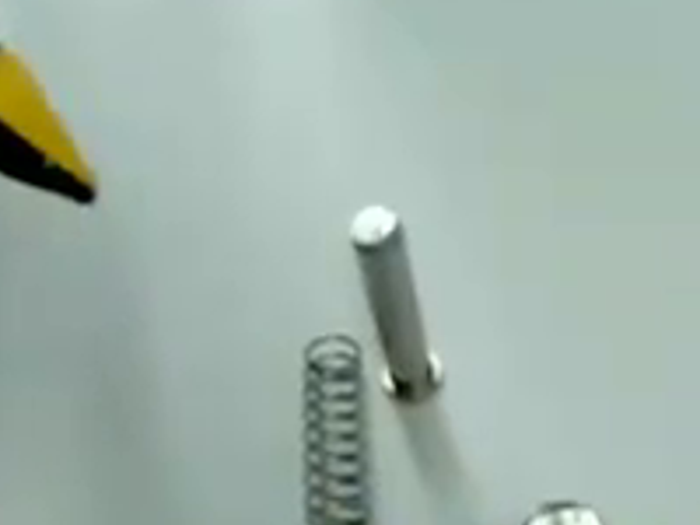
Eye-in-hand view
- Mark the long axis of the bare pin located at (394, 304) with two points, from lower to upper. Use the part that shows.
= (419, 400) and (371, 207)
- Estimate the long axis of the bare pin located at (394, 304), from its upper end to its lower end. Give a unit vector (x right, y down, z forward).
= (0.19, 0.69, 0.70)
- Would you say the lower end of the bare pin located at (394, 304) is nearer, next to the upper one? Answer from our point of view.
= no
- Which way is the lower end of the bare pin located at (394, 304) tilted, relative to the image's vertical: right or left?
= right
